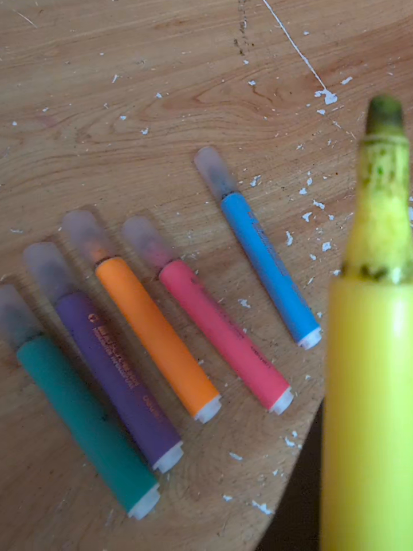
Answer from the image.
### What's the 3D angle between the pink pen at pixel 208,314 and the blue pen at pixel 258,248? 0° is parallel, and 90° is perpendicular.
11 degrees

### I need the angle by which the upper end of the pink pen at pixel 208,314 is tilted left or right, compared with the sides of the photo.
39 degrees left

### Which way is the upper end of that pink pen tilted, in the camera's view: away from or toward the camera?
Away

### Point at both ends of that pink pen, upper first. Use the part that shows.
129,218 and 285,408

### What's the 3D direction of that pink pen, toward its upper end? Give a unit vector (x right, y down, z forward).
x=-0.61, y=-0.71, z=0.35

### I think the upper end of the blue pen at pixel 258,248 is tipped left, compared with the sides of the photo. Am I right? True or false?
True

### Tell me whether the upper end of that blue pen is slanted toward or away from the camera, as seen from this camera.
Away

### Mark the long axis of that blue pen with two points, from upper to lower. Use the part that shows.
201,149 and 314,345

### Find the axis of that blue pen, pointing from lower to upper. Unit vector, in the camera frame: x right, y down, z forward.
x=-0.46, y=-0.83, z=0.32

